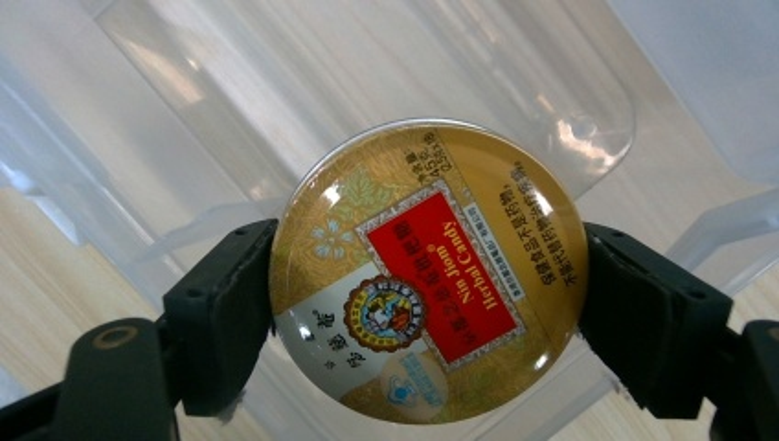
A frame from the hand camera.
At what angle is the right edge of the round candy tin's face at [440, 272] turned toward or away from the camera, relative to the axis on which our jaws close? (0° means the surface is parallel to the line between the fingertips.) Away by 2°
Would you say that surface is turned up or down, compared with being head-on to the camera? Down
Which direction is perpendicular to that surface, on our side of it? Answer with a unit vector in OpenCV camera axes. (0.05, 0.19, -0.98)
